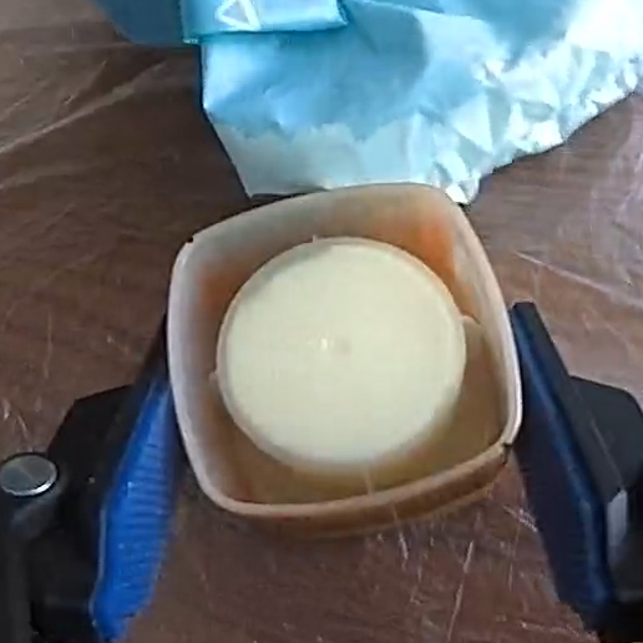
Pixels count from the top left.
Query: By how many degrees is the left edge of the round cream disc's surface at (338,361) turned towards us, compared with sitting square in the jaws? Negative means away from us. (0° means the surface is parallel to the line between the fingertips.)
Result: -10
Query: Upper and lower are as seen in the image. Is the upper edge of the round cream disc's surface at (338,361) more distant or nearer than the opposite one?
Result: More distant.
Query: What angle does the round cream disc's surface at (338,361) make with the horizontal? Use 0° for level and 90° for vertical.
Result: 6 degrees.
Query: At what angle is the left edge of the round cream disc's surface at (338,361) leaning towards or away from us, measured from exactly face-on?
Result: 11 degrees away.
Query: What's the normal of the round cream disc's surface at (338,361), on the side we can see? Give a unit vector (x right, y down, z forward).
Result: (-0.20, -0.33, -0.92)
